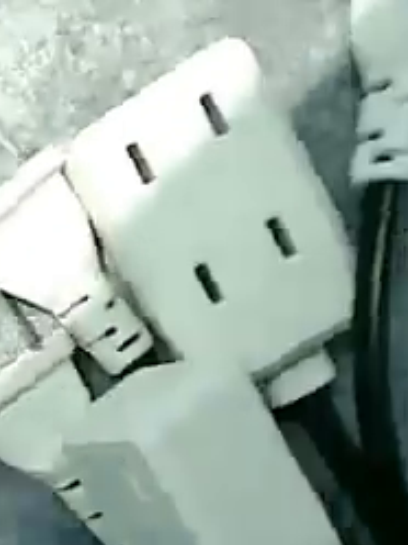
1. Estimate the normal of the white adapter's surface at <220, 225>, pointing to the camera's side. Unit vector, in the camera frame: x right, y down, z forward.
x=0.36, y=-0.08, z=-0.93
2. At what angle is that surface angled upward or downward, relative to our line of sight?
up by 7 degrees
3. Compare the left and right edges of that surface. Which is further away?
right
